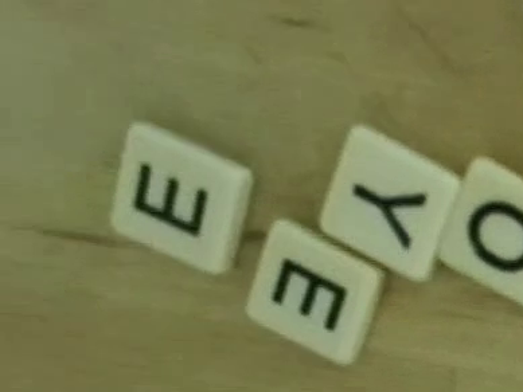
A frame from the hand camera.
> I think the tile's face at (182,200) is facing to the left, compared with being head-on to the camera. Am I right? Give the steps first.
Normal (right, down, forward): (-0.56, 0.08, -0.83)
Result: Yes.
